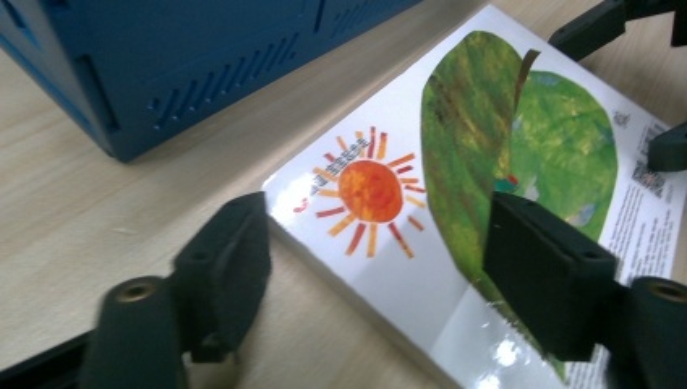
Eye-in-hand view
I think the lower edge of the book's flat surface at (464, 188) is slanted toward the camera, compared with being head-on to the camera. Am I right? Yes
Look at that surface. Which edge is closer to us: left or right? The left edge
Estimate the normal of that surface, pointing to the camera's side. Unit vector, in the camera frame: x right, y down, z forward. [0.21, -0.46, -0.86]
